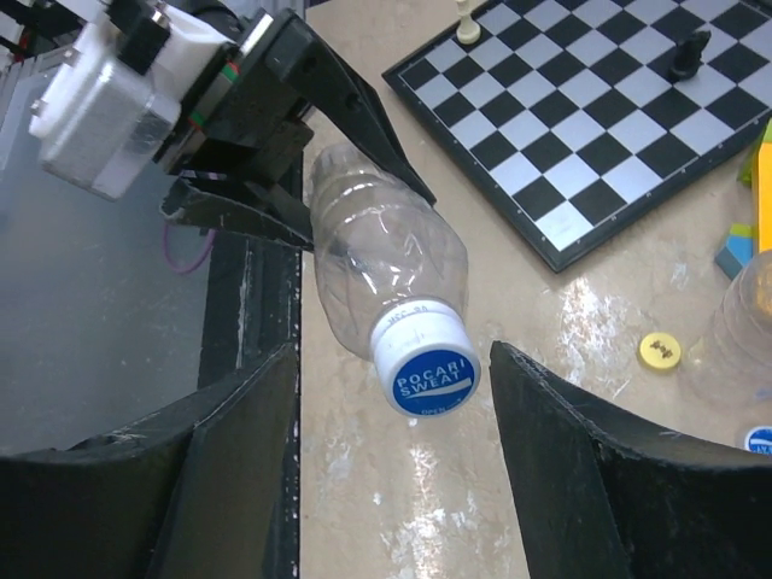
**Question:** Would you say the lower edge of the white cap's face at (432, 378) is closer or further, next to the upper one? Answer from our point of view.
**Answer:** Further.

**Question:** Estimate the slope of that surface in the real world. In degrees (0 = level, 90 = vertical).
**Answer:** 55°.

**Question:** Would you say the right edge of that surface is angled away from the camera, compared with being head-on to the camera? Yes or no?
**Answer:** Yes.

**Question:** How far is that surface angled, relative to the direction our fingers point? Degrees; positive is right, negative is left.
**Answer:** 10

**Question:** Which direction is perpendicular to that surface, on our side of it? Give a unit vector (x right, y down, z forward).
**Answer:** [0.15, 0.44, -0.89]

